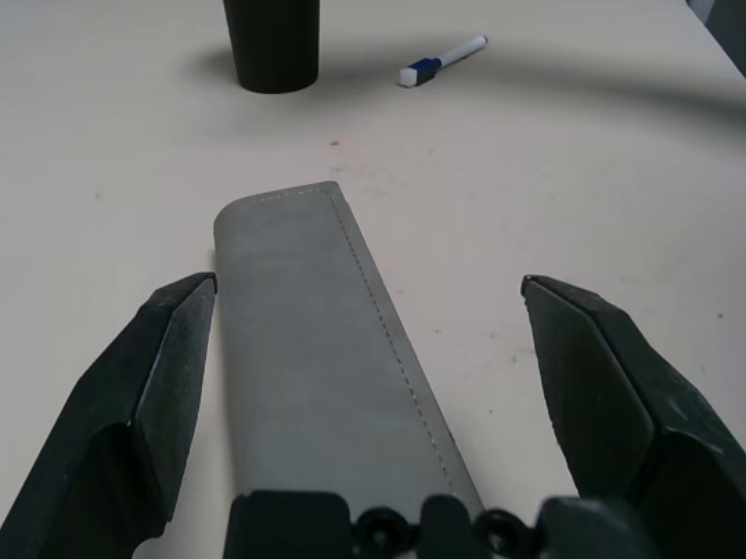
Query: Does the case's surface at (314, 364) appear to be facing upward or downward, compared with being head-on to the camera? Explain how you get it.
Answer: Normal (right, down, forward): [-0.02, -0.72, -0.70]
Result: Upward
